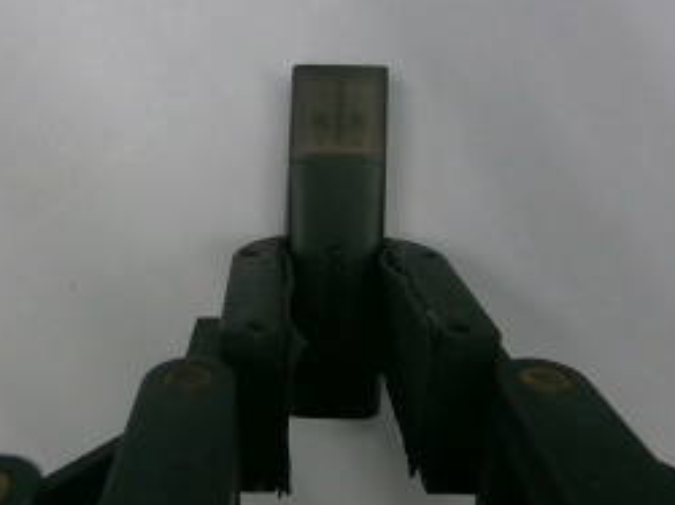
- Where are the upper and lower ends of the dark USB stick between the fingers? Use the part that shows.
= (x=334, y=65) and (x=338, y=417)
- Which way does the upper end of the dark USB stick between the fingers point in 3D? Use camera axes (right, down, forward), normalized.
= [-0.01, -0.99, -0.10]
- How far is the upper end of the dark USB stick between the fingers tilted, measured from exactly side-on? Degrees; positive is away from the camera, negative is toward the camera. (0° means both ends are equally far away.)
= -5
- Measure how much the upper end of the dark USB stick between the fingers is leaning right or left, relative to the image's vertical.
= 1° left
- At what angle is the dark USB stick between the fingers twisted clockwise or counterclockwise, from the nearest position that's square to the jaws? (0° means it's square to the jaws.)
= 2° counterclockwise
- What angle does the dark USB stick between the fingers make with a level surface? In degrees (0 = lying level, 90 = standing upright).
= 2°
